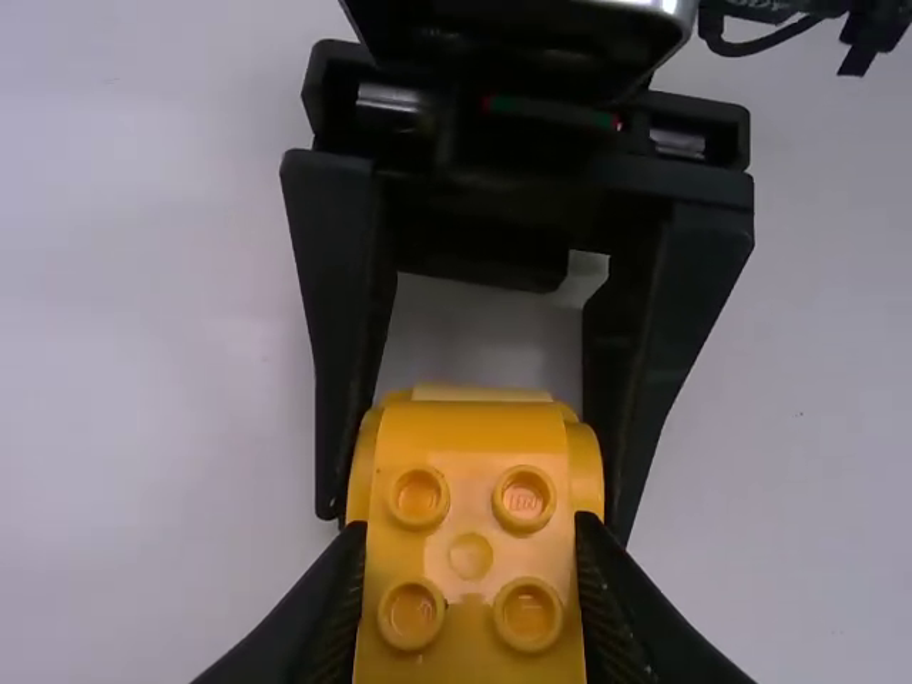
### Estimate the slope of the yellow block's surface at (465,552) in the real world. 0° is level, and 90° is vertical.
3°

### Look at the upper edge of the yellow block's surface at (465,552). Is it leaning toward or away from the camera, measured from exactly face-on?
Away from the camera

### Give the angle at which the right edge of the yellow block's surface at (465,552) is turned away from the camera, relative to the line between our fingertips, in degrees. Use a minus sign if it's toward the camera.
1

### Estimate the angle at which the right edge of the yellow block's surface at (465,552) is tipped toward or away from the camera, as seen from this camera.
Away from the camera by 1°

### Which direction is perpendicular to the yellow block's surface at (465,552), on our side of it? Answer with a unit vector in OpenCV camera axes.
[0.00, -0.51, -0.86]

